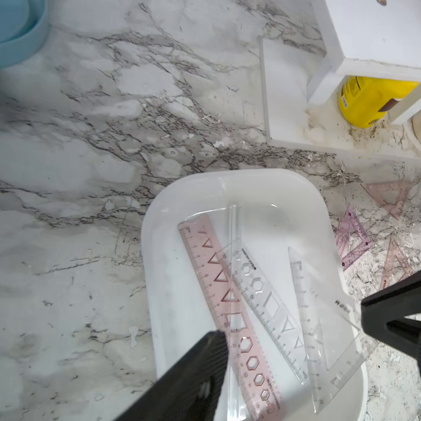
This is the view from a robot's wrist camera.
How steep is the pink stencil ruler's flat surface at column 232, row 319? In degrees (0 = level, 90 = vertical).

1 degree

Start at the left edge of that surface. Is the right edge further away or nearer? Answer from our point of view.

Further away

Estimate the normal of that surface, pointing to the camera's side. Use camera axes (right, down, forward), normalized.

[0.08, -0.25, -0.96]

